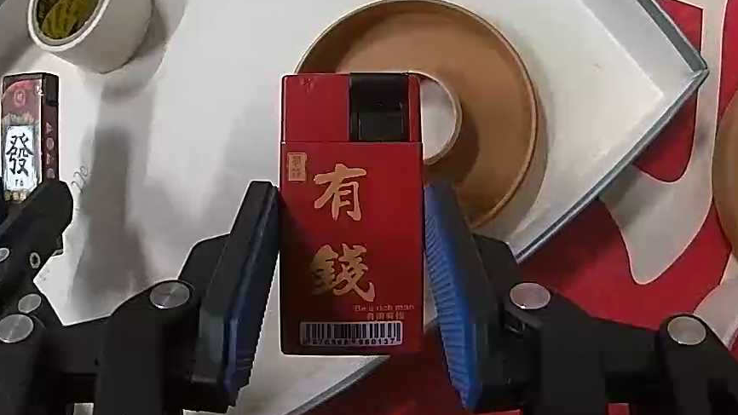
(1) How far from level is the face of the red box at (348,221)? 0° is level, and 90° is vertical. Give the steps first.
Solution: Normal (right, down, forward): (0.04, 0.04, -1.00)
Up: (-0.13, 0.01, -0.99)
Result: 10 degrees
